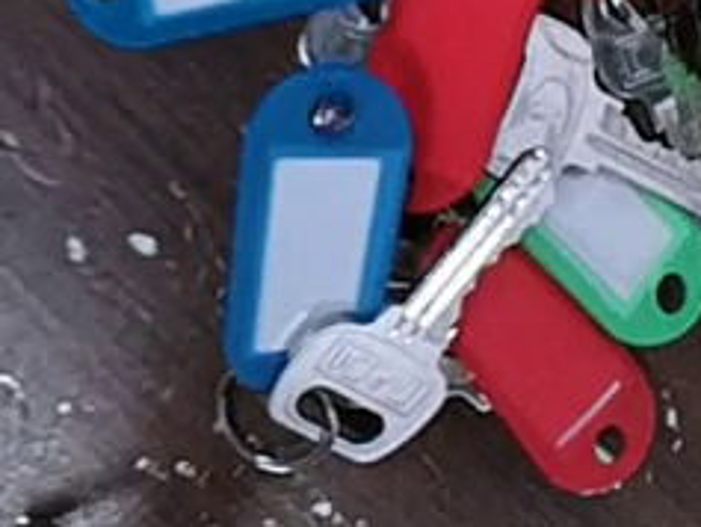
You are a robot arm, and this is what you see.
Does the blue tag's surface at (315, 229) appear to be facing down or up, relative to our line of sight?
Down.

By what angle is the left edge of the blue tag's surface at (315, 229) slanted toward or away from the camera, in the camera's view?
6° toward the camera.

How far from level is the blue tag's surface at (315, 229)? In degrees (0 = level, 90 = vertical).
24°.

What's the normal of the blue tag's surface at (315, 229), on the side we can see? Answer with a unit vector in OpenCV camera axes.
[0.11, 0.58, -0.81]

